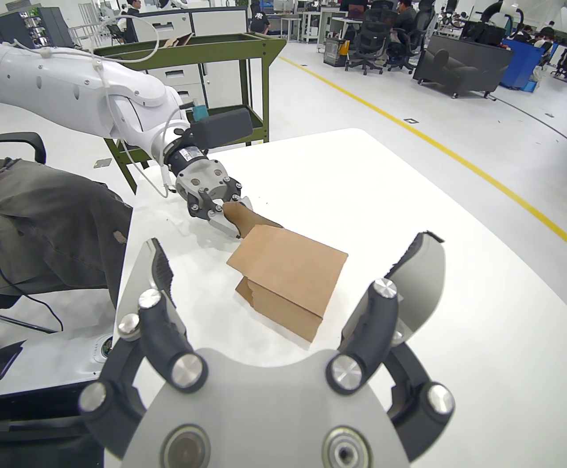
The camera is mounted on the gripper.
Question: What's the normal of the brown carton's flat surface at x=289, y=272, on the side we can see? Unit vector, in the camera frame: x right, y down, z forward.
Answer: (-0.03, -0.63, -0.78)

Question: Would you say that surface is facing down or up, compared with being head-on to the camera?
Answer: Up.

